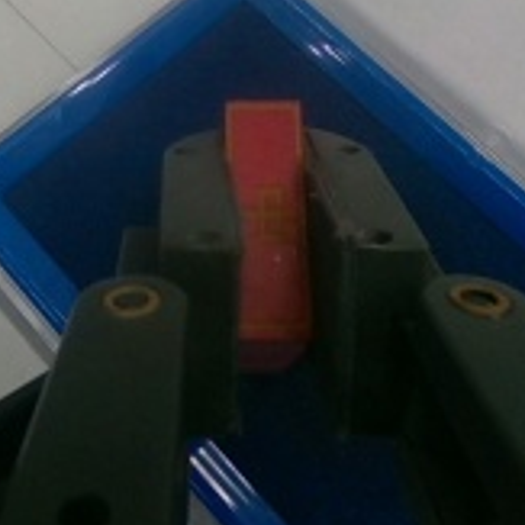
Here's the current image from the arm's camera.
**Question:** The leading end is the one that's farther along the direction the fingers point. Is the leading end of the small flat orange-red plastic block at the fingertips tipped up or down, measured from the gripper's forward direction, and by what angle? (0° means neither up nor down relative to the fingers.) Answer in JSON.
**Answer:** {"direction": "up", "degrees": 45}

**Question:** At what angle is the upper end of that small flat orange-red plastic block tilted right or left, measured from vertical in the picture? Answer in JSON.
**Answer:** {"direction": "left", "degrees": 2}

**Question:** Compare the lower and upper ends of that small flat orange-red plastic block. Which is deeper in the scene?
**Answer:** Upper

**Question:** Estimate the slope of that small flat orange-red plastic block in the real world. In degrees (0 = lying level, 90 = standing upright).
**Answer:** 5°

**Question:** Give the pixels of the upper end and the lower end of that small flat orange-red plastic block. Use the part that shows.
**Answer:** [266, 99] and [276, 368]

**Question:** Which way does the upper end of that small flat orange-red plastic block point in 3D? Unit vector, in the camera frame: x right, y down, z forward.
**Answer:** x=-0.02, y=-0.95, z=0.31

